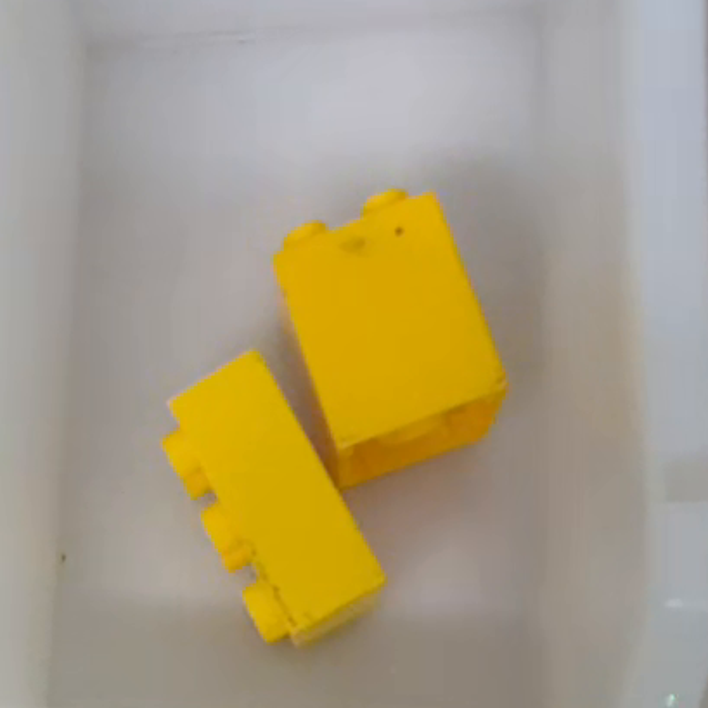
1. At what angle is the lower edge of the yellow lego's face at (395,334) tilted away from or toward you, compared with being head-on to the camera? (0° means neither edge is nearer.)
toward me by 19°
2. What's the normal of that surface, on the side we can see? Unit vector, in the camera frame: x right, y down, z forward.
[0.00, -0.32, -0.95]
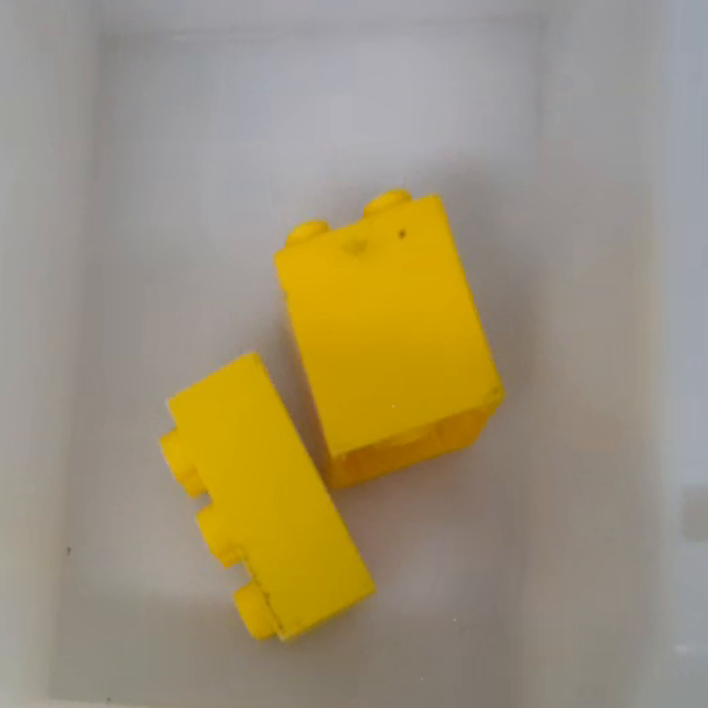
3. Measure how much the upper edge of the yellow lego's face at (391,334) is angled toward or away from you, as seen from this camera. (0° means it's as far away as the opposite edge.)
away from me by 20°
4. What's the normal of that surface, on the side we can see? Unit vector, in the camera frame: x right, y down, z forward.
[0.06, -0.33, -0.94]
